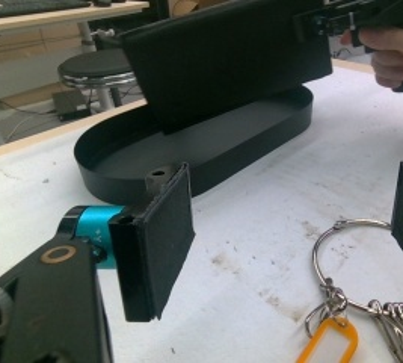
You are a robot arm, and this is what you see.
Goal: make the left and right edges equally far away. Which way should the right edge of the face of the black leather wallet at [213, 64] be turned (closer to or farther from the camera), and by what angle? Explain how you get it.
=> Normal (right, down, forward): x=0.07, y=0.56, z=-0.83
Result: turn it 6 degrees closer to the camera
